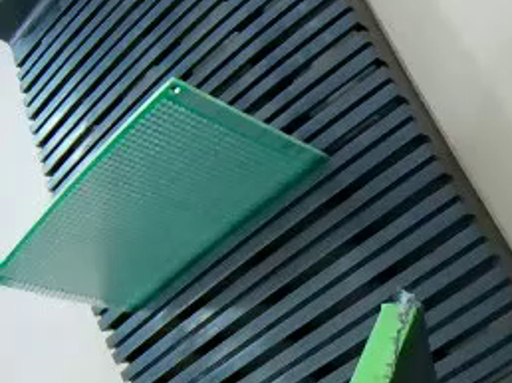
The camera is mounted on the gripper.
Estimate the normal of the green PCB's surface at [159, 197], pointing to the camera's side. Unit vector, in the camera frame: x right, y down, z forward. x=0.26, y=0.82, z=-0.51
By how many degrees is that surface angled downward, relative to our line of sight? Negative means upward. 57
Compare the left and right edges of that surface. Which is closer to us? the left edge
